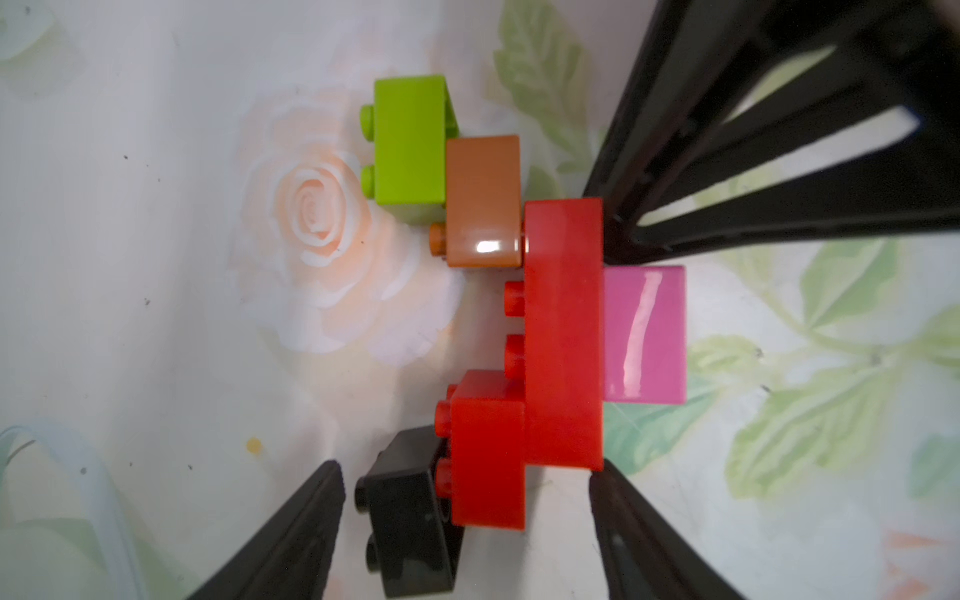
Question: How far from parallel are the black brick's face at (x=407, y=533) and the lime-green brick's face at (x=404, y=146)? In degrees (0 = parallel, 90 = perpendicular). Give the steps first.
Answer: Normal (right, down, forward): (-0.08, 0.07, -0.99)
Other normal: (-0.13, 0.03, -0.99)
Result: 4°

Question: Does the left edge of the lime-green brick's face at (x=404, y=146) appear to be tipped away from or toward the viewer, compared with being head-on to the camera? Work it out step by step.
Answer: Normal (right, down, forward): (-0.13, 0.03, -0.99)
Result: away from the viewer

